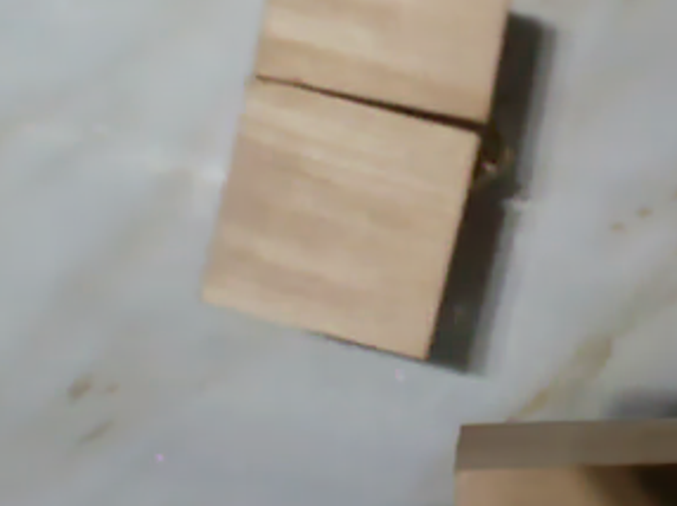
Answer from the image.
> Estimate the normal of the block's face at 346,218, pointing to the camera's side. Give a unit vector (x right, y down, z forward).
[-0.09, 0.00, -1.00]
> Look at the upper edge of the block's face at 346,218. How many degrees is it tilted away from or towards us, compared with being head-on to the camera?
2 degrees away
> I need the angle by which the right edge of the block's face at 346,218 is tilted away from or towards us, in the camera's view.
5 degrees towards
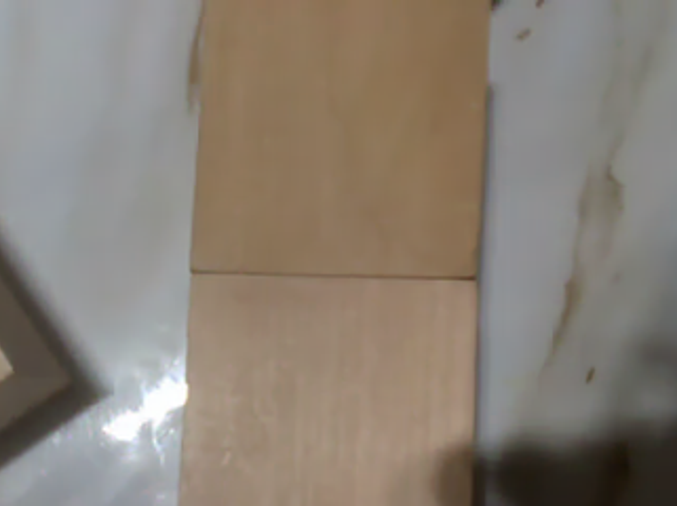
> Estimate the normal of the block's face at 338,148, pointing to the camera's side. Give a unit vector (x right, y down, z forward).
[0.03, -0.19, -0.98]
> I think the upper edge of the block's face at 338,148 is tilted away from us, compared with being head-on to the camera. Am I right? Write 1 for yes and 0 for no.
1
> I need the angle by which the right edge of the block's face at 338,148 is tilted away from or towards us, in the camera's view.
2 degrees away
